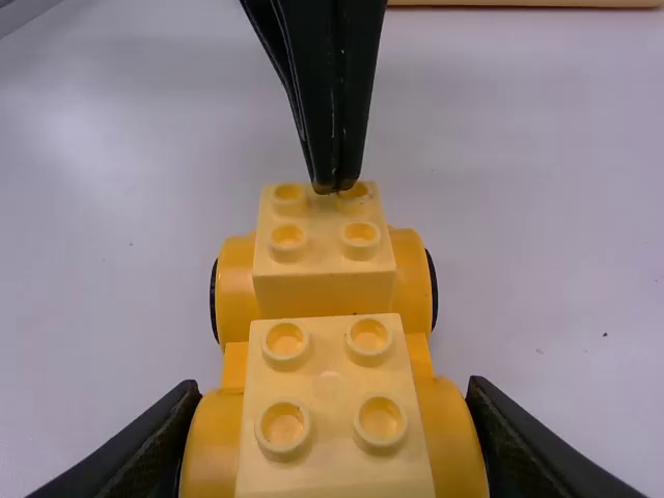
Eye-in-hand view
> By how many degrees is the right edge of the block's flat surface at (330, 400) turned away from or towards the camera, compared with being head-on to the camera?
1° towards
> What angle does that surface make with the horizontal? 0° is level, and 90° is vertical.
3°
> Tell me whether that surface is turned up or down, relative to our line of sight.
up
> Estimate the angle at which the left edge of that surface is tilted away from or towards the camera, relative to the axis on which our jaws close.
0°
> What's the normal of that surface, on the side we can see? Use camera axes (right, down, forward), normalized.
(-0.01, -0.71, -0.70)
